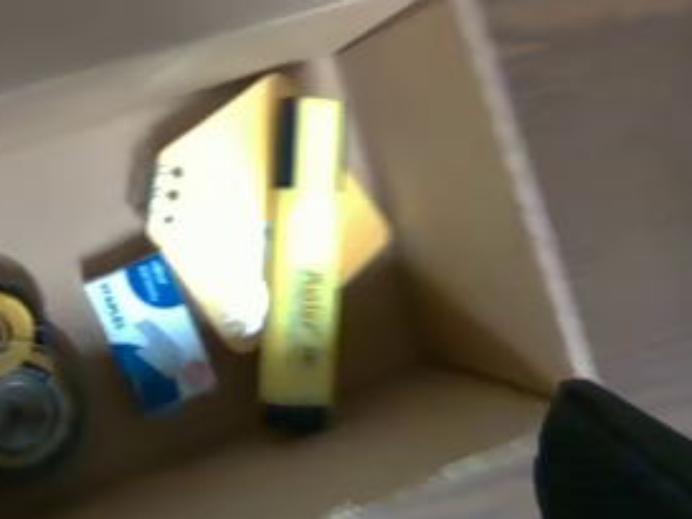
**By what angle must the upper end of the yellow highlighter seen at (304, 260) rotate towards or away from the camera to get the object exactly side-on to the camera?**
Turn it away from the camera by 3 deg

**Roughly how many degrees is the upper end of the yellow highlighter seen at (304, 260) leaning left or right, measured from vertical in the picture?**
Right by 3 deg

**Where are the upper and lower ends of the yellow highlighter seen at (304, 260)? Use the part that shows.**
(314, 98) and (294, 432)

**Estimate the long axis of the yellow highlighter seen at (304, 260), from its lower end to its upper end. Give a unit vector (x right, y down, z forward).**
[0.07, -1.00, -0.05]

